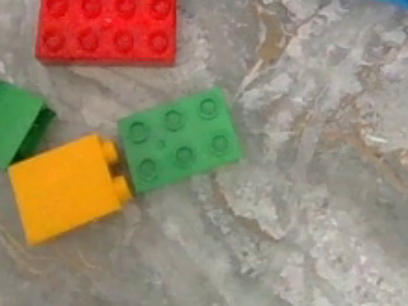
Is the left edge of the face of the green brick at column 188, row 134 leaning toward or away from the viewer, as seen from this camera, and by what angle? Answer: 0 degrees.
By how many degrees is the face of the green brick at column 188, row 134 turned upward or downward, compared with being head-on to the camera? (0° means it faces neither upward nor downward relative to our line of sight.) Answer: 6 degrees up.
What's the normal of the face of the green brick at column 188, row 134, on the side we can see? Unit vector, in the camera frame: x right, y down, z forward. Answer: (0.01, -0.08, -1.00)
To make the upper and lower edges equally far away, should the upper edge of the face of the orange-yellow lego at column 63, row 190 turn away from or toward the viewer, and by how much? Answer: Turn it 3 degrees toward the viewer.
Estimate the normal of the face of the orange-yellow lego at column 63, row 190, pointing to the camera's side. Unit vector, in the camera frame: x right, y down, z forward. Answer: (0.02, -0.09, -1.00)
